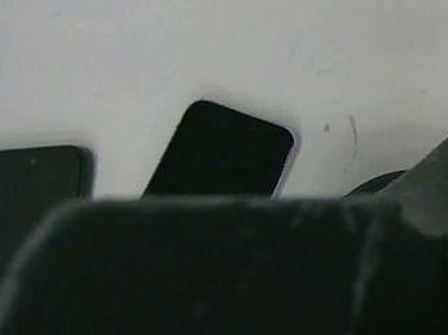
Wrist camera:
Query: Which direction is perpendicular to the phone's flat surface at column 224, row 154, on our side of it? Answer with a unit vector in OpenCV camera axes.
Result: x=-0.37, y=-0.09, z=-0.92
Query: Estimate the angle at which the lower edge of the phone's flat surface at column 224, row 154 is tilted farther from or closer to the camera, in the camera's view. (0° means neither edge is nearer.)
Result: Closer by 7°
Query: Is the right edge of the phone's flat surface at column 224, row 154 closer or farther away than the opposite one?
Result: Closer
